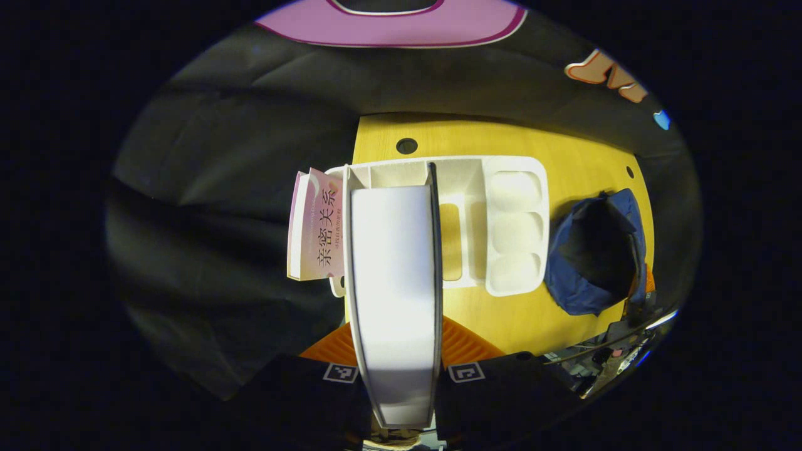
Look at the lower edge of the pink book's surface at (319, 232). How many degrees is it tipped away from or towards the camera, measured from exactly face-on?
0 deg.
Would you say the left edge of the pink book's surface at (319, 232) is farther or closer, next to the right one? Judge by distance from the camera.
Closer.
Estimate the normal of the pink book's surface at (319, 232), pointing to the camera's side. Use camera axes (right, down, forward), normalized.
[0.92, -0.02, -0.39]
